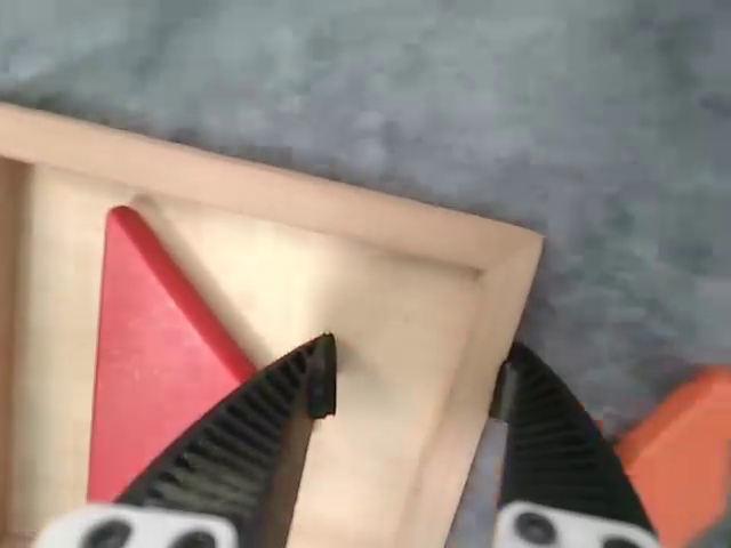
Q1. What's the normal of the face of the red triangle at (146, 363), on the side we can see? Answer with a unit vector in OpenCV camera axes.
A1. x=-0.15, y=0.27, z=-0.95

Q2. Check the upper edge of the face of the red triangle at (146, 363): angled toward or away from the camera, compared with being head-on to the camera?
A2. Toward

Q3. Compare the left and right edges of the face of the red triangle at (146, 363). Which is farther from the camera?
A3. Left

